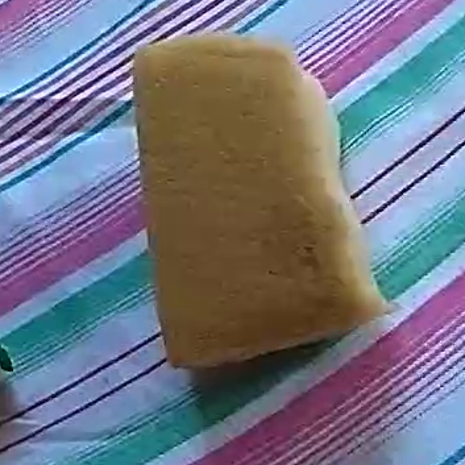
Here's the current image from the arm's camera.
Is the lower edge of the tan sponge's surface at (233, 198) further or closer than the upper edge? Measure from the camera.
closer
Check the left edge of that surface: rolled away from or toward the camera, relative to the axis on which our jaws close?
away
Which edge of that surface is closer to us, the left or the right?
right
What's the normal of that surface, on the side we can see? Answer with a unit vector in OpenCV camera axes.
[-0.19, -0.12, -0.97]
